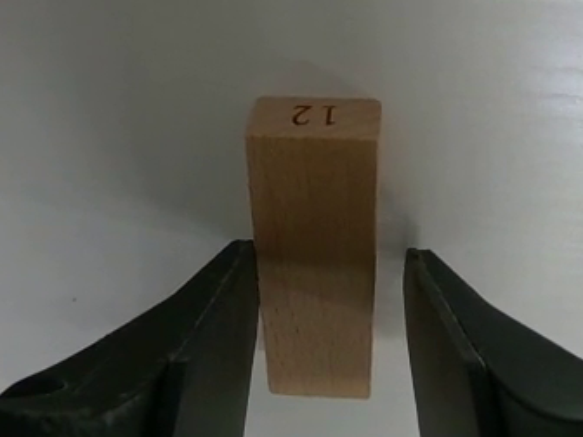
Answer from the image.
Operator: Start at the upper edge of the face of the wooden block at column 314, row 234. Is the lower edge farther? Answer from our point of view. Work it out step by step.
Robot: Normal (right, down, forward): x=-0.14, y=0.62, z=-0.77
Result: Yep.
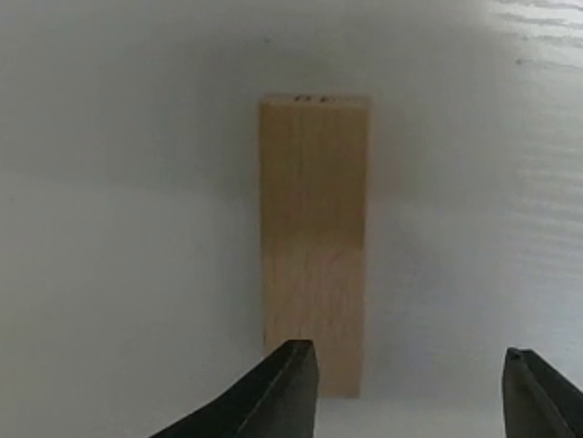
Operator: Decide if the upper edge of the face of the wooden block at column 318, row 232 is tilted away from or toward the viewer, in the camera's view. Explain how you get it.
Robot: Normal (right, down, forward): x=-0.15, y=0.34, z=-0.93
Result: Toward.
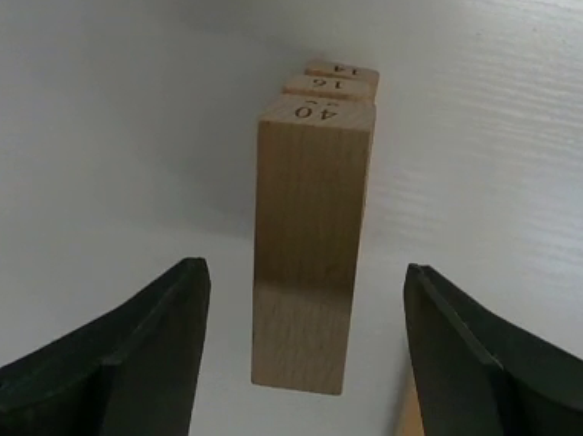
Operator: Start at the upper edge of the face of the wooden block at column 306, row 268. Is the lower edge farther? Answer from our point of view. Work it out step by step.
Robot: Normal (right, down, forward): x=-0.15, y=0.43, z=-0.89
Result: Yep.
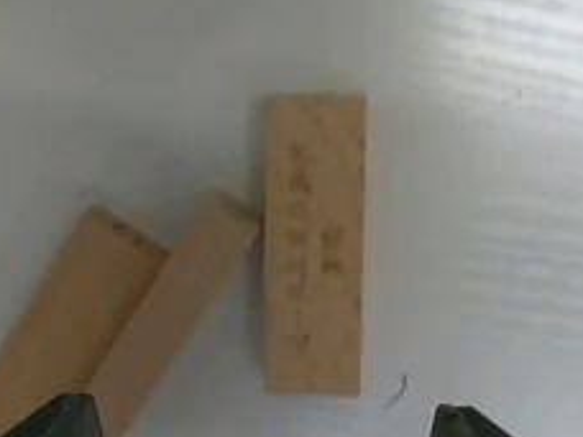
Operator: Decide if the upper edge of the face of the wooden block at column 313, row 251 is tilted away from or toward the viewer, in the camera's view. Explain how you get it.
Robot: Normal (right, down, forward): x=-0.06, y=0.18, z=-0.98
Result: Toward.
